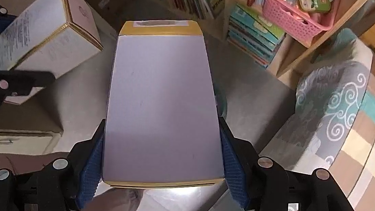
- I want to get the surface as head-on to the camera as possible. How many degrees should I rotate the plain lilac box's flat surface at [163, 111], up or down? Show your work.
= Normal (right, down, forward): (0.11, -0.44, -0.89)
Result: turn it down by 25°
